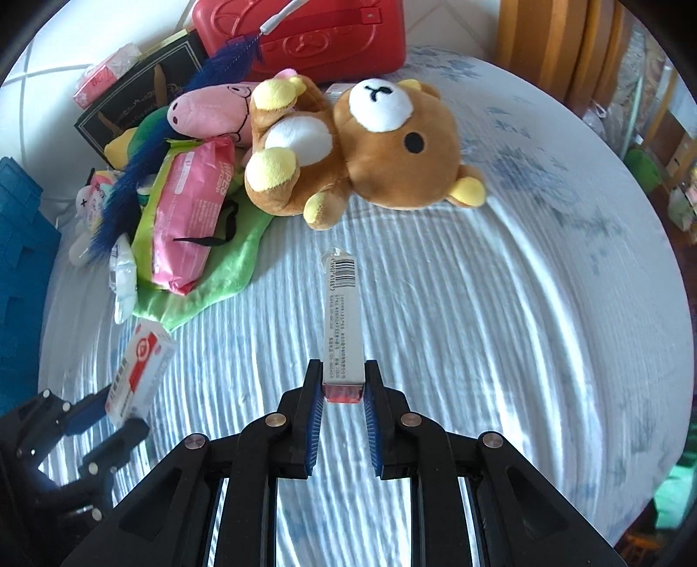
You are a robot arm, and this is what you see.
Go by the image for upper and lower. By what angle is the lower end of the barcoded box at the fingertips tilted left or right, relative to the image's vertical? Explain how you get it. Ends: lower x=343, y=404; upper x=342, y=248
Result: 0 degrees
